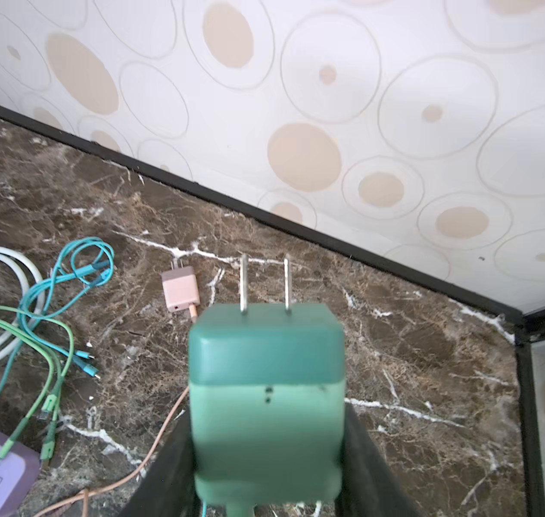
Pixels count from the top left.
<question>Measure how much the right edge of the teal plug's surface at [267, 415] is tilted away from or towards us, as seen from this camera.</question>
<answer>away from us by 2°</answer>
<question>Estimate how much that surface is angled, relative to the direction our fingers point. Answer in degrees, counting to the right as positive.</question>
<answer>1</answer>
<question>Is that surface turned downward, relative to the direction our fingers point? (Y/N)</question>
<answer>N</answer>
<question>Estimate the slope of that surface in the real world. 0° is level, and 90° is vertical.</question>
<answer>30°</answer>
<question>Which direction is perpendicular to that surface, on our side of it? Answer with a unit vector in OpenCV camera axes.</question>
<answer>x=0.04, y=0.04, z=-1.00</answer>
